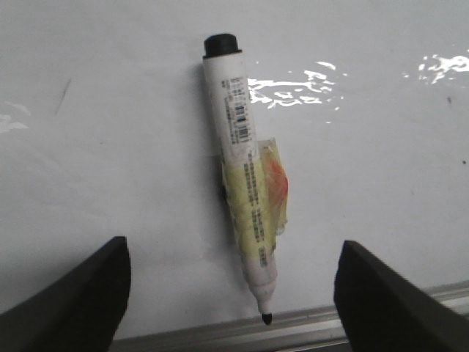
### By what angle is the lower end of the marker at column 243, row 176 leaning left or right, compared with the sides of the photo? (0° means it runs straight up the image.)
Right by 10 deg.

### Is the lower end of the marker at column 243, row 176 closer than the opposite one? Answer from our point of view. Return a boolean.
False

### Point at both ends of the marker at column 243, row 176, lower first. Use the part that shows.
column 270, row 324 and column 217, row 34

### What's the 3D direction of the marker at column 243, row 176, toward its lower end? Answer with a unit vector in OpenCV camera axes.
x=0.18, y=0.93, z=0.31

